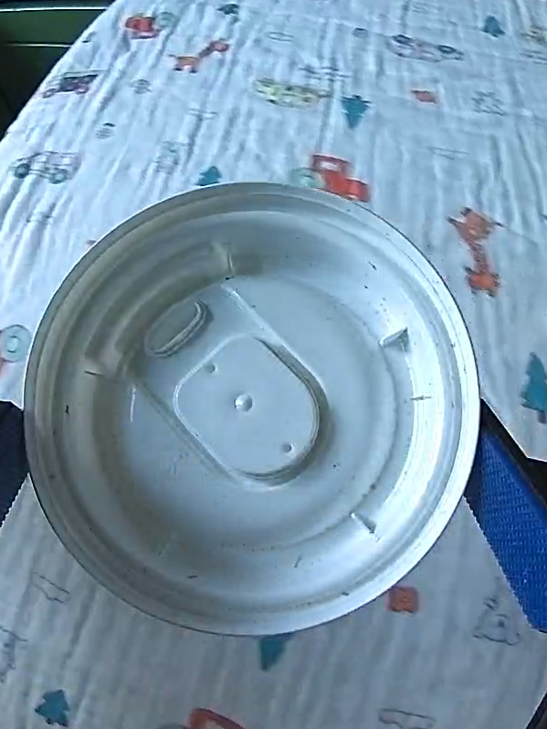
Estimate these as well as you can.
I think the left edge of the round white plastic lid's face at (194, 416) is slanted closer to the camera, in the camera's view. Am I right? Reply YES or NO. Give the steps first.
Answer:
Normal (right, down, forward): (-0.09, -0.17, -0.98)
Result: NO
